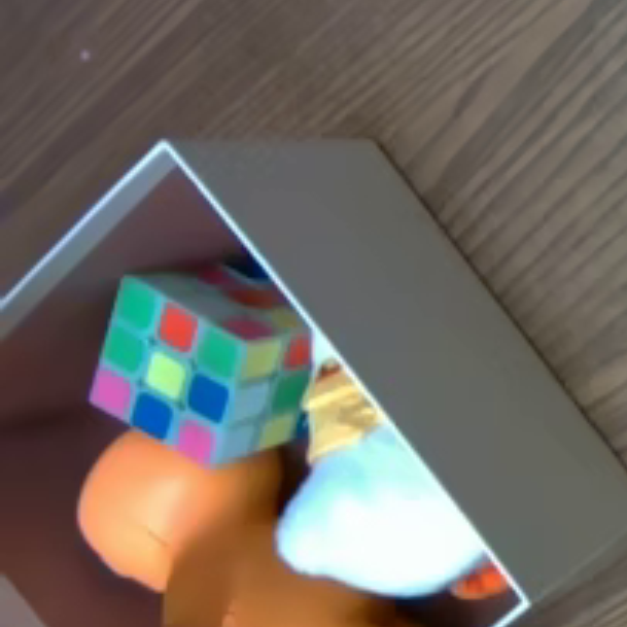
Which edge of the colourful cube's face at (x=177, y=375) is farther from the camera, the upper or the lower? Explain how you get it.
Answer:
Normal (right, down, forward): x=-0.66, y=0.15, z=-0.74
Result: The lower edge.
